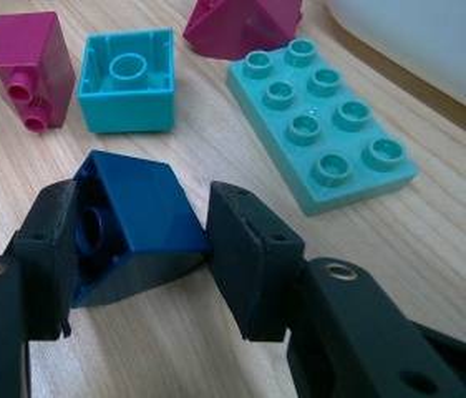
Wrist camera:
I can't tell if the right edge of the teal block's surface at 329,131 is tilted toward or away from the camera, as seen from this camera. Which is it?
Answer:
Away
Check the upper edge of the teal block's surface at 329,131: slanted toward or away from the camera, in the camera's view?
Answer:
Away
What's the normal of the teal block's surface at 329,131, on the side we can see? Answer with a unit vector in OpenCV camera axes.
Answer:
(0.11, -0.48, -0.87)
